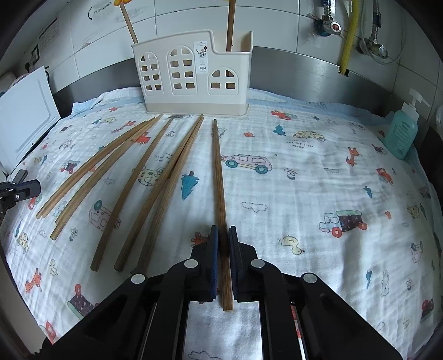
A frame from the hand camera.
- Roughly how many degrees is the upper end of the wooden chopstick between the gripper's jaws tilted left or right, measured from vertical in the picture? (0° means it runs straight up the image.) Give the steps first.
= Ends: upper (214,119); lower (228,310)
Result: Left by 4°.
